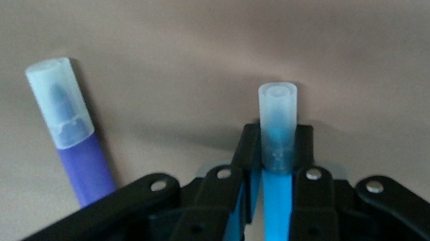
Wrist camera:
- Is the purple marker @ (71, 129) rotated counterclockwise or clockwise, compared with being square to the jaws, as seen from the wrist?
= CCW
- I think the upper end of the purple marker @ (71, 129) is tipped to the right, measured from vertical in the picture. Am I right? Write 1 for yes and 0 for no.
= 0
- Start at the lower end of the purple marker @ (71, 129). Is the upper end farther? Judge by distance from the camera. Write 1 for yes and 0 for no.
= 0
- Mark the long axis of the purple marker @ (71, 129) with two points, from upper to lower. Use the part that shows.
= (42, 61) and (100, 198)
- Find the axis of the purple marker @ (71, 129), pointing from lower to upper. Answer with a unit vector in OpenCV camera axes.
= (-0.29, -0.86, -0.42)
